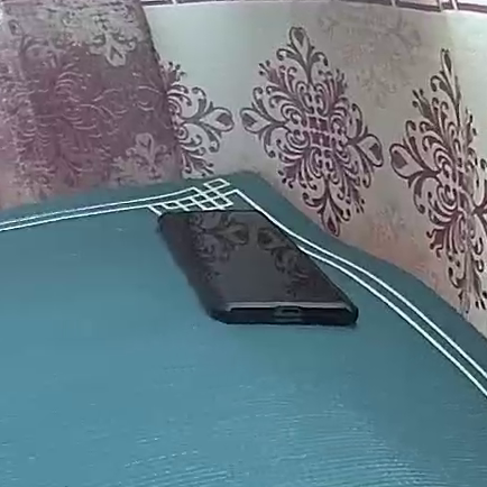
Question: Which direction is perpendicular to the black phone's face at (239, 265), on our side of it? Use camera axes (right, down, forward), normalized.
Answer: [-0.01, -0.95, -0.31]

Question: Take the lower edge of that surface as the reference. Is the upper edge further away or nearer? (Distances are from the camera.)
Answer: Further away.

